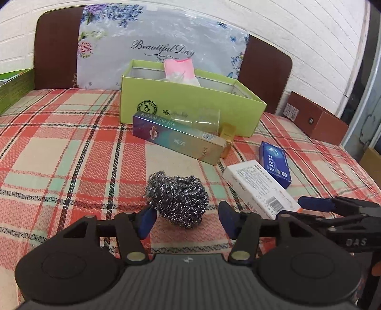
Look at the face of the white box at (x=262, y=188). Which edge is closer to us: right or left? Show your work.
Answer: Normal (right, down, forward): (0.24, -0.78, -0.58)
Result: left
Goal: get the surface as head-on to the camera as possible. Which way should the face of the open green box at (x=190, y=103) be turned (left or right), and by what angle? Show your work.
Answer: Normal (right, down, forward): (0.19, 0.66, -0.72)
Result: turn it left by 12 deg
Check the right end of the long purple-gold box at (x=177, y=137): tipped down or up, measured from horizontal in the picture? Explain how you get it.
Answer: Ends: right (x=222, y=155); left (x=131, y=120)
Result: down
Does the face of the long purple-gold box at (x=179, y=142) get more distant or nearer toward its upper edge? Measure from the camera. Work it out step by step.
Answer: Normal (right, down, forward): (-0.27, 0.53, -0.80)
Result: nearer
